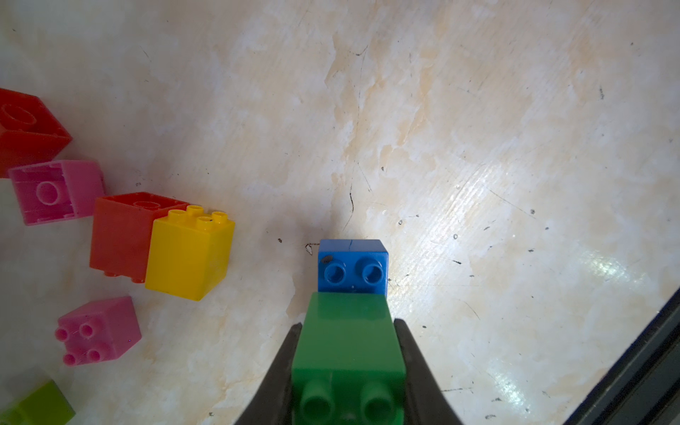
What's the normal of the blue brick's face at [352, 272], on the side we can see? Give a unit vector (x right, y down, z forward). (-0.05, 0.14, -0.99)
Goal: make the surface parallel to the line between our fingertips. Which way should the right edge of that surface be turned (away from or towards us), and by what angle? Turn it away from us by 2°
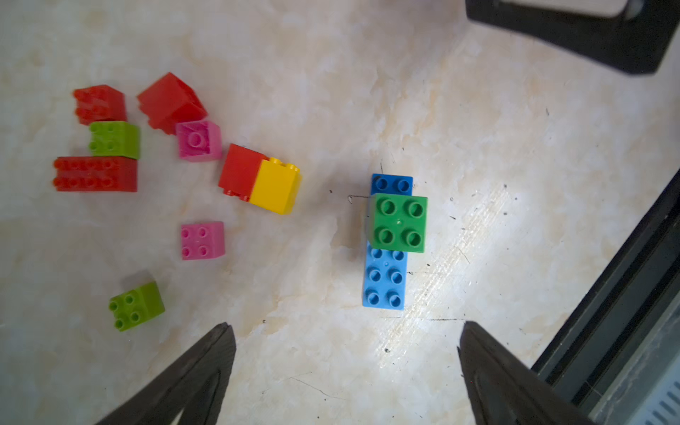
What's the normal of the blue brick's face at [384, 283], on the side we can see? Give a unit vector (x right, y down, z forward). (-0.05, 0.00, -1.00)
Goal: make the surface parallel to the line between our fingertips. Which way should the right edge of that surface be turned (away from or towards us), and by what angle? Turn it away from us by 2°
